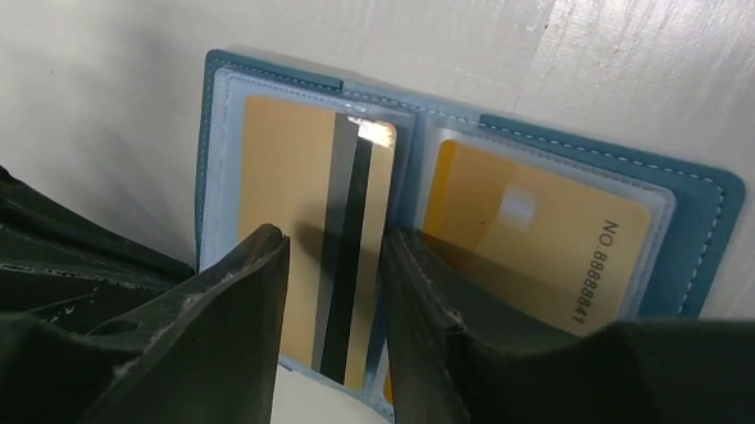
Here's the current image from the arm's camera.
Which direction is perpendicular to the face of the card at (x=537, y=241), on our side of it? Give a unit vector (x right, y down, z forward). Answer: [-0.49, 0.18, -0.85]
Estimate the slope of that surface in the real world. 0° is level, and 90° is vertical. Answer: 1 degree
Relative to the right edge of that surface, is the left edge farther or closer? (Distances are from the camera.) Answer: Farther
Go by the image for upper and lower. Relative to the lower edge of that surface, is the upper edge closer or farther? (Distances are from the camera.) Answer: Closer
